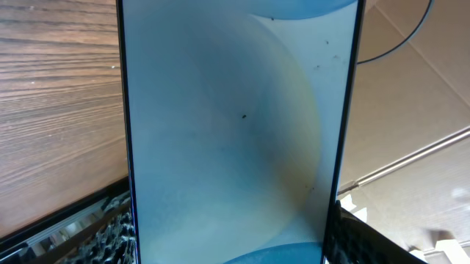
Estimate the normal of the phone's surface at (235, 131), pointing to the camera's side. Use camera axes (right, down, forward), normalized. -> (-0.02, 0.26, -0.97)
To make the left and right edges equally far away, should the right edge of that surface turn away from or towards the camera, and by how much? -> turn it away from the camera by 1 degree
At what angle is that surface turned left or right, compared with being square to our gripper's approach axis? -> left by 1 degree
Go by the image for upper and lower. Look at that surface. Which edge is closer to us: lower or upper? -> upper
